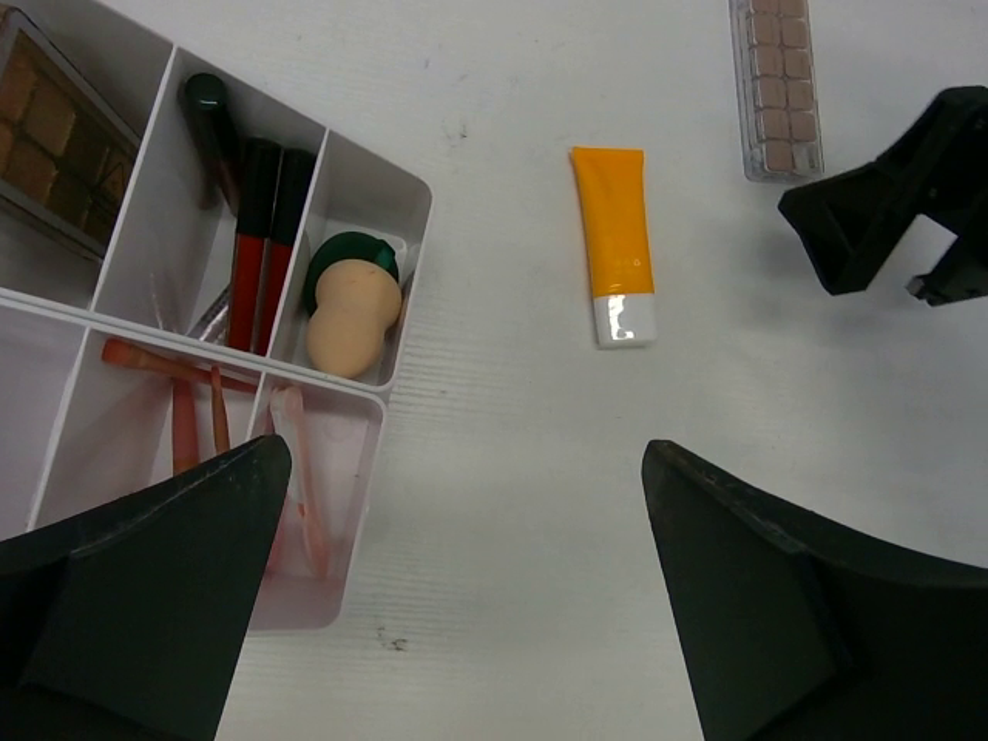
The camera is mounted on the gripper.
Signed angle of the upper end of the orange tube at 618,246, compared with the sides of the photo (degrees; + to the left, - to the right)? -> 6
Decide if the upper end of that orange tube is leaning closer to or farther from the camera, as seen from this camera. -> farther
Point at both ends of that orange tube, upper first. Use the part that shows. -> 606,140 and 629,348
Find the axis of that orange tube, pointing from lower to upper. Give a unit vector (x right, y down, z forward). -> x=-0.07, y=-0.99, z=0.15
